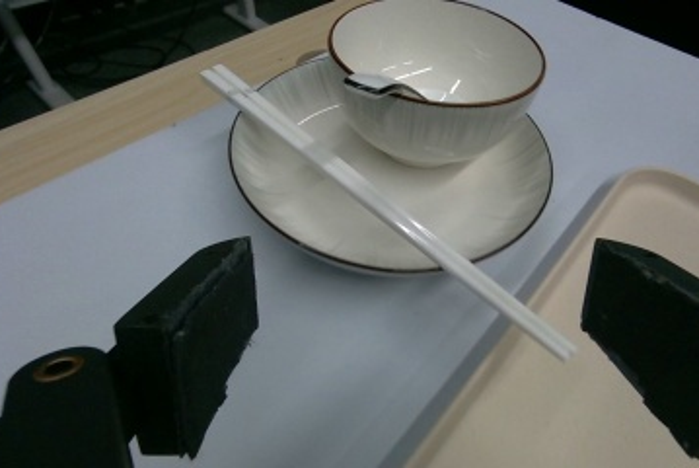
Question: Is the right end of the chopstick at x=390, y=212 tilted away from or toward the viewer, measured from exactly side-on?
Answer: toward the viewer

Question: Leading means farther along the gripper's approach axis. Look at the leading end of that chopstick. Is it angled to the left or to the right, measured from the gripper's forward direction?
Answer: to the left

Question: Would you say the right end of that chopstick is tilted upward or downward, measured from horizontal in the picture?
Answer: downward

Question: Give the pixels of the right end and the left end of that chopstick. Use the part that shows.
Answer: x=570, y=355 and x=206, y=66

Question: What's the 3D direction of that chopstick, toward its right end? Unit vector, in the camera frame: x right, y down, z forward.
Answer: (0.70, 0.60, -0.39)

